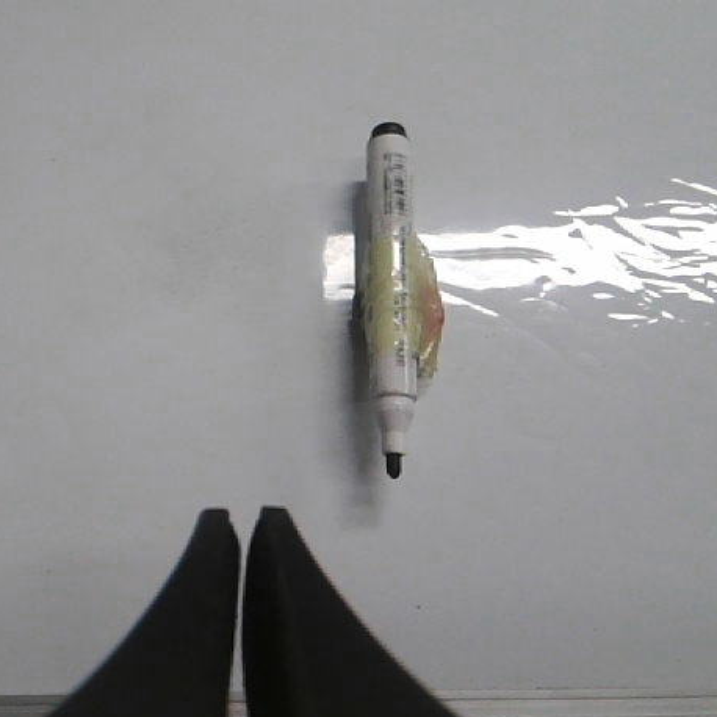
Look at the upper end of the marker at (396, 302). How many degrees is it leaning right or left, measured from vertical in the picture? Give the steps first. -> Ends: upper (389, 122); lower (403, 478)
Result: left by 2 degrees
